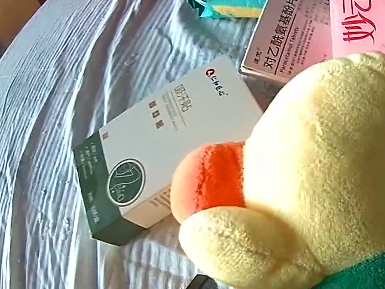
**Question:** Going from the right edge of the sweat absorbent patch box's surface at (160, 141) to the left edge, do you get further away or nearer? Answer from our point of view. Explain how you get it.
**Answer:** Normal (right, down, forward): [-0.35, -0.43, -0.84]
Result: Further away

